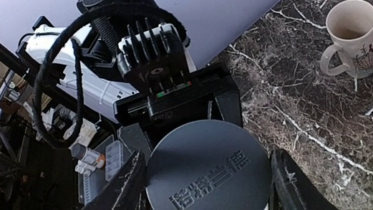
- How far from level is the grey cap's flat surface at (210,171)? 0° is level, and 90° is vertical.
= 40 degrees
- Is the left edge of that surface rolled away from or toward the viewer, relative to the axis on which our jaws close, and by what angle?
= toward by 3 degrees
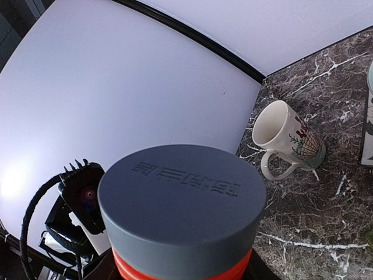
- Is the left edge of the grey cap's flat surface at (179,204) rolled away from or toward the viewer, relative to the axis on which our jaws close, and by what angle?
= toward by 1 degree
